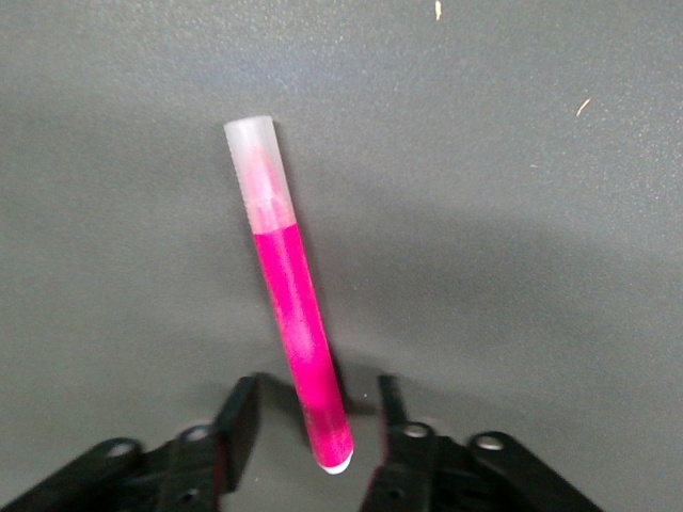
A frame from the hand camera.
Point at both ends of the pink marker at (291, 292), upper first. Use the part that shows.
(244, 119) and (341, 472)
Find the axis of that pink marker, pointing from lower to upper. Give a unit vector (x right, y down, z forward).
(-0.23, -0.95, -0.18)
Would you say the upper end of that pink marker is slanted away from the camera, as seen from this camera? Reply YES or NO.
NO
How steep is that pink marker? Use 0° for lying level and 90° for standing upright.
4°
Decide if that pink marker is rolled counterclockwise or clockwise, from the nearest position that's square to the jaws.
Counterclockwise
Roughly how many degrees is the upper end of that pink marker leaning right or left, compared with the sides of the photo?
15° left
